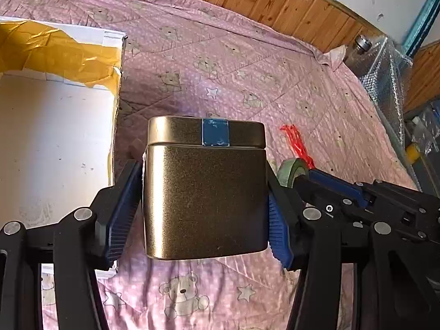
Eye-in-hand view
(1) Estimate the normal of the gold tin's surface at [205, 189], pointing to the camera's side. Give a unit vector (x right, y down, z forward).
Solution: (0.32, -0.06, -0.94)
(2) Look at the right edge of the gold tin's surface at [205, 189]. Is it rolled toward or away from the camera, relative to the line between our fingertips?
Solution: away from the camera
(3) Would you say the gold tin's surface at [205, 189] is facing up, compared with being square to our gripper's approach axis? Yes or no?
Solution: yes
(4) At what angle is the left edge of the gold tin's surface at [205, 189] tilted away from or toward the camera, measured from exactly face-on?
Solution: 16° toward the camera
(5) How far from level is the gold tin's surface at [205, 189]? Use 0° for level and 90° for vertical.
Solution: 26°
